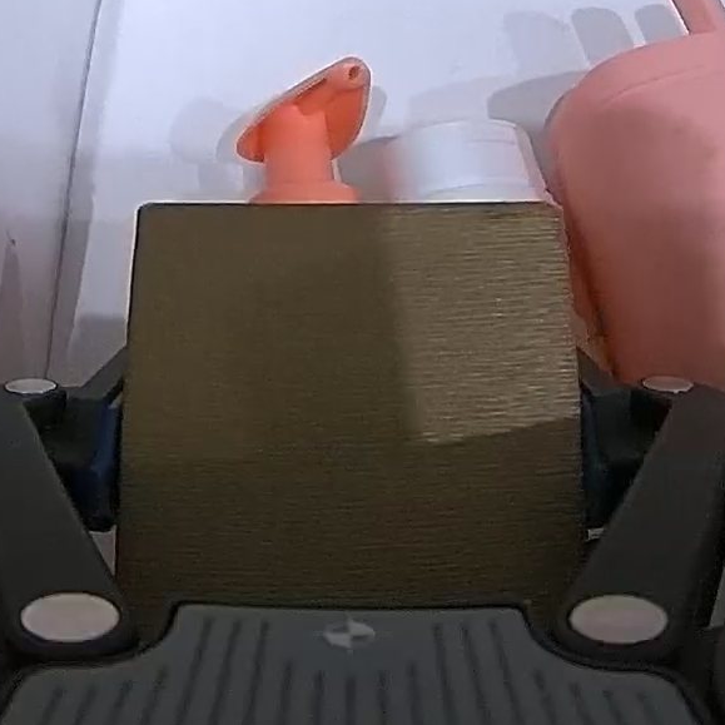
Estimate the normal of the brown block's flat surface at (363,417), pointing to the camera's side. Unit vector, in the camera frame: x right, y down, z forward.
(0.03, -0.18, -0.98)
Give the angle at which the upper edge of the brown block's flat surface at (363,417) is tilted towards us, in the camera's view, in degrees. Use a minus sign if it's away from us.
-7
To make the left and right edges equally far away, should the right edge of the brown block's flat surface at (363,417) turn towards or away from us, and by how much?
turn it 2° towards us
